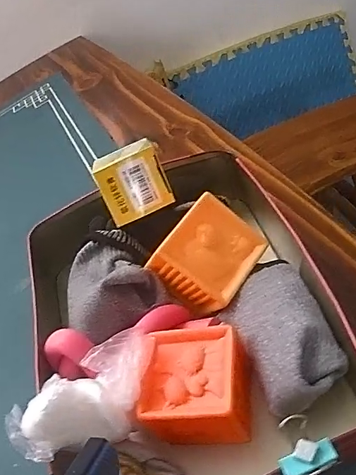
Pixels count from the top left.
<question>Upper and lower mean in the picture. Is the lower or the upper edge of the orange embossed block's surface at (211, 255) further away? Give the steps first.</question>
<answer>Normal (right, down, forward): [0.27, -0.27, -0.92]
Result: The upper edge.</answer>
